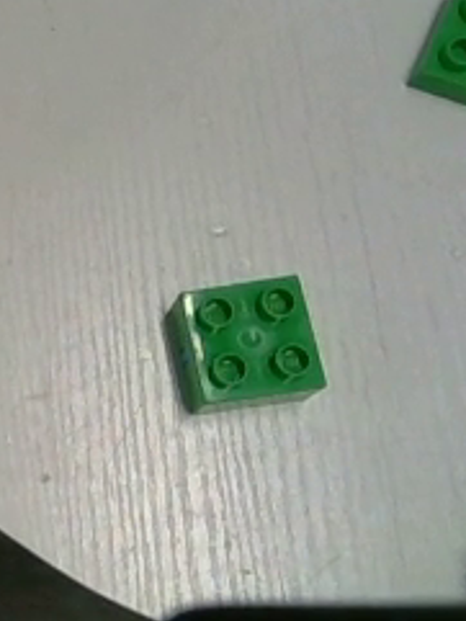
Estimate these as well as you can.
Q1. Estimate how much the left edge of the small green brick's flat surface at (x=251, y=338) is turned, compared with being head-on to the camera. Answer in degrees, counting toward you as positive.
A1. 12

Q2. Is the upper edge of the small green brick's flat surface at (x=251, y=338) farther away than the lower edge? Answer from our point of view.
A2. yes

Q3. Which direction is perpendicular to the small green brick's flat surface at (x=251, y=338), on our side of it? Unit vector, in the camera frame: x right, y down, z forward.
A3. x=0.18, y=-0.26, z=-0.95

